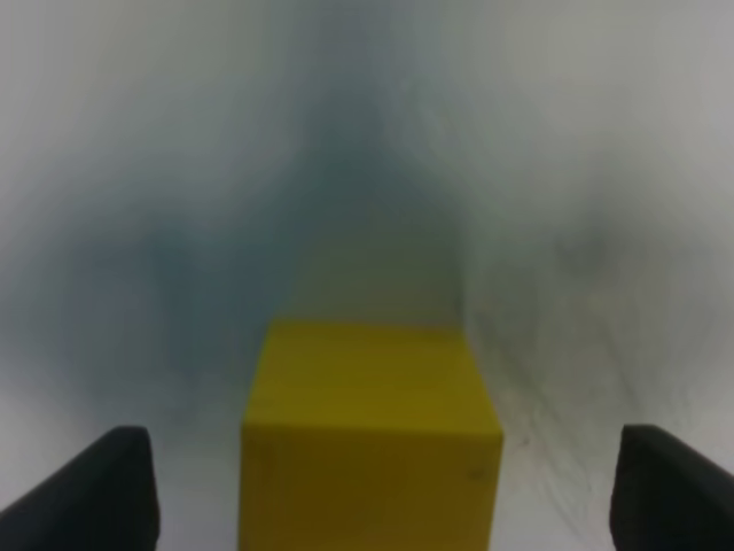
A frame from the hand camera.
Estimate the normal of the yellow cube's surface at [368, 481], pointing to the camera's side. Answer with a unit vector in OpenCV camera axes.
[0.02, 0.25, -0.97]

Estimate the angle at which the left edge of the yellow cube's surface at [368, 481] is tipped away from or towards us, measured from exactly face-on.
Towards by 2°.

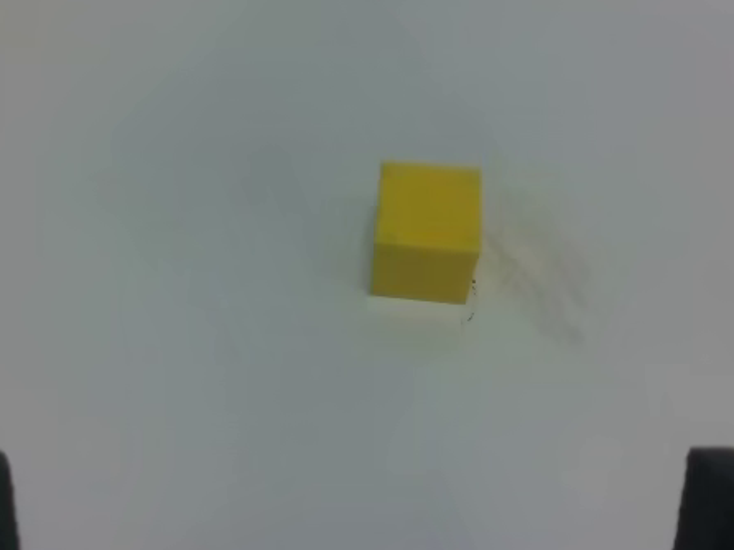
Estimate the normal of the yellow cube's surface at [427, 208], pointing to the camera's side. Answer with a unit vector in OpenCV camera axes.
[0.04, -0.51, -0.86]

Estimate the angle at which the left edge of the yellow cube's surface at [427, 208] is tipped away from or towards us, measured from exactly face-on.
Towards by 6°.

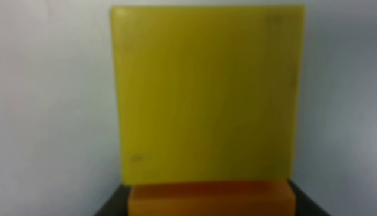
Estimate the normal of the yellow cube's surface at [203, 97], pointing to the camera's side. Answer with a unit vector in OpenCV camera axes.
[0.10, 0.35, -0.93]

